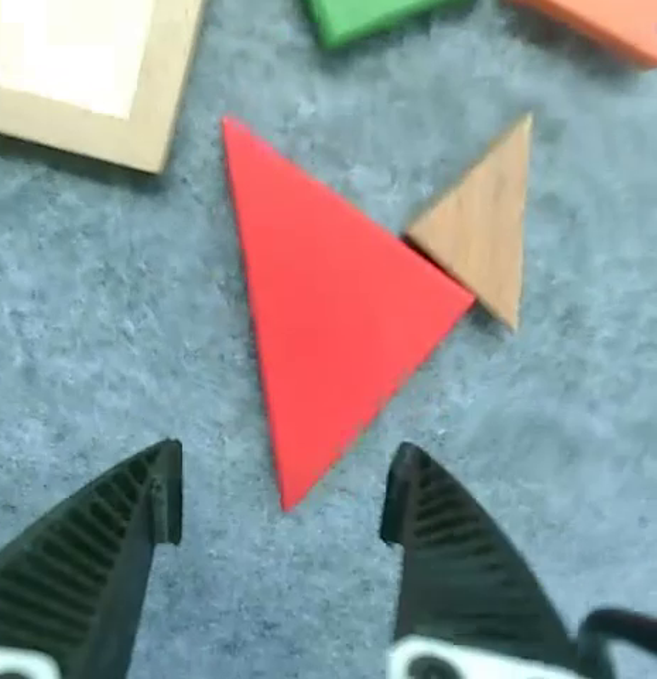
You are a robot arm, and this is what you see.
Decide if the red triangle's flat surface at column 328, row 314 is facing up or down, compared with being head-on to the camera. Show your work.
Normal (right, down, forward): (0.07, 0.24, -0.97)
Result: Down.
